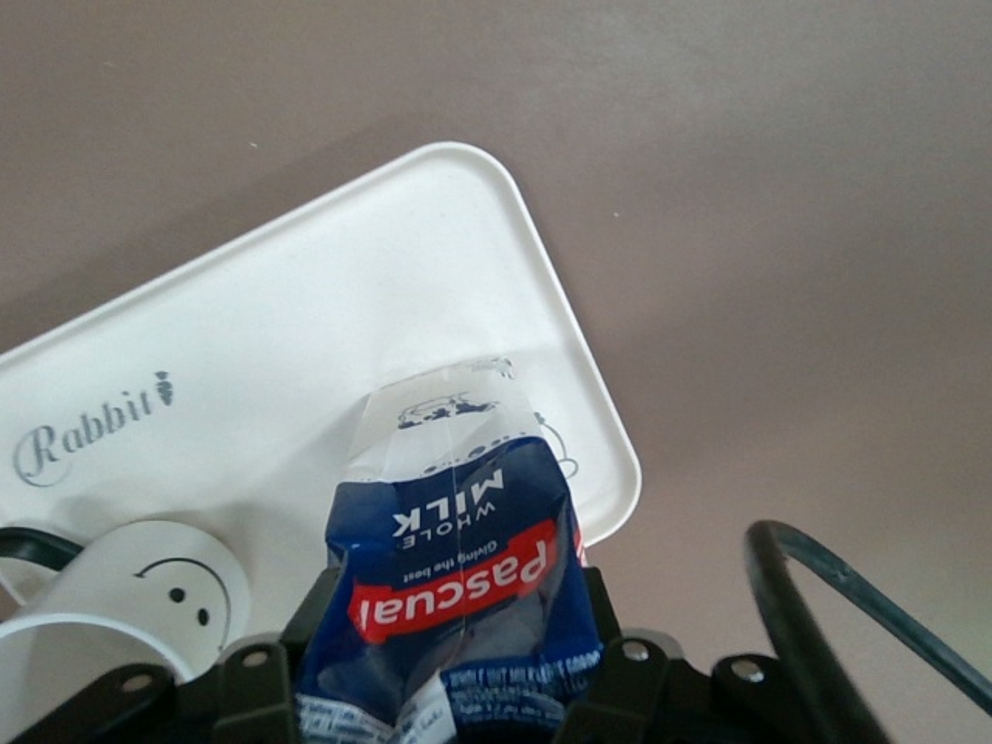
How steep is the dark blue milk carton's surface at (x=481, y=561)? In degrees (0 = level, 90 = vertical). 80°
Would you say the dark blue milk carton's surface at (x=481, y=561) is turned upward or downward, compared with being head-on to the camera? up
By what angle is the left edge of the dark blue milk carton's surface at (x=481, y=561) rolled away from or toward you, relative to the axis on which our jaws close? 12° away
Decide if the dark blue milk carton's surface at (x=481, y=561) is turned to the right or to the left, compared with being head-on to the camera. left
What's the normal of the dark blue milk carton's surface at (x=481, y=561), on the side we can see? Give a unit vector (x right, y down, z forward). (-0.22, -0.89, -0.41)
